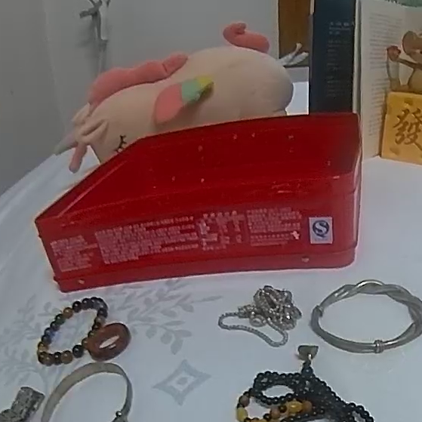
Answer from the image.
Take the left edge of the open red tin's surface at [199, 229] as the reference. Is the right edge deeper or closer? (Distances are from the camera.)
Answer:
closer
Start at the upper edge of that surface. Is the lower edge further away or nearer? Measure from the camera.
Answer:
further away
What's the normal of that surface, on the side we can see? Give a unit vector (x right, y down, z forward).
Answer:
x=-0.26, y=0.38, z=-0.89
